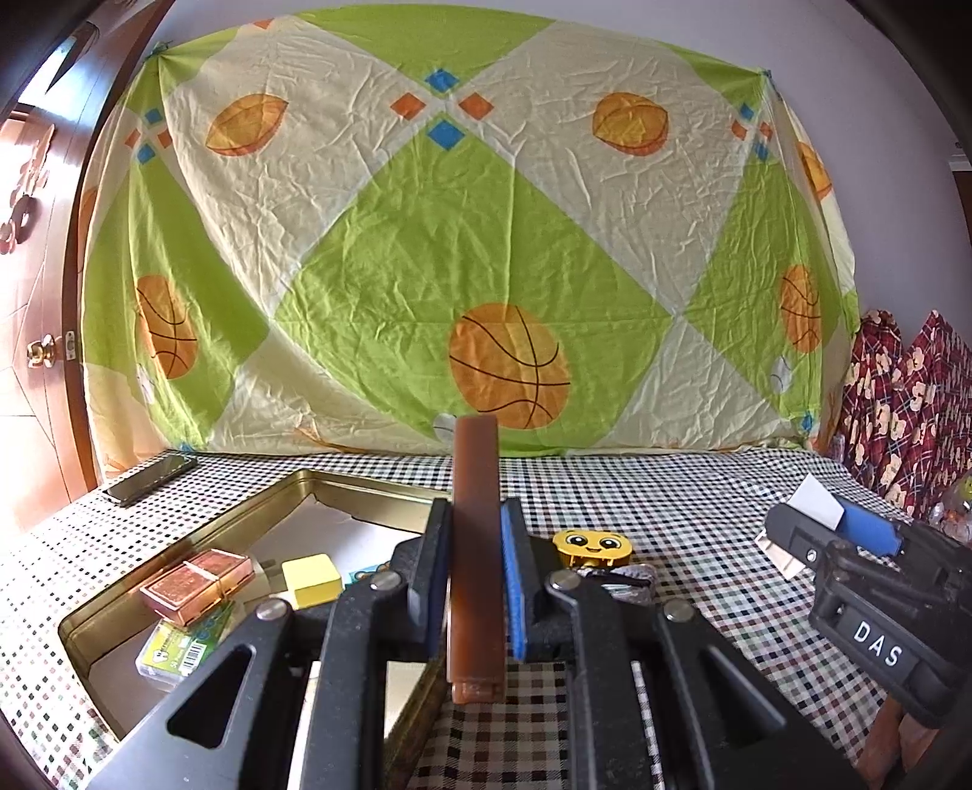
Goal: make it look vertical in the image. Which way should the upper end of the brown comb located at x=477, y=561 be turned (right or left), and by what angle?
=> 0 deg
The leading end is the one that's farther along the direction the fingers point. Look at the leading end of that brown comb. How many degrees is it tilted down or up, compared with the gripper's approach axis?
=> up by 34 deg
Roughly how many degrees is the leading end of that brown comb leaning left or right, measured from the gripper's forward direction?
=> 0 deg
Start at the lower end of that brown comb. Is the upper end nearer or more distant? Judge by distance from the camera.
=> more distant
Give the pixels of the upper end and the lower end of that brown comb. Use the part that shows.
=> x=476, y=415 and x=477, y=704
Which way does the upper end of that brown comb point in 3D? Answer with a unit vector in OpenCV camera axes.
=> x=-0.02, y=-0.73, z=0.69
